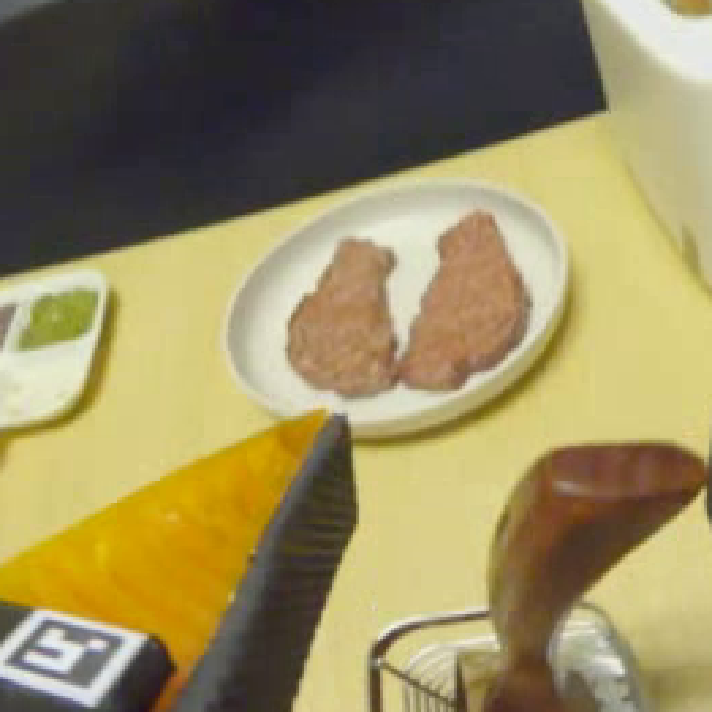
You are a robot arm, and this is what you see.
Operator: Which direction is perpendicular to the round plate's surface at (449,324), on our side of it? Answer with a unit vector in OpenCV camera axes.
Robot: x=-0.38, y=-0.62, z=-0.68
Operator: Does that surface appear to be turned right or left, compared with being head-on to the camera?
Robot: Left.
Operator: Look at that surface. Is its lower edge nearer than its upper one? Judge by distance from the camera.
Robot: Yes.
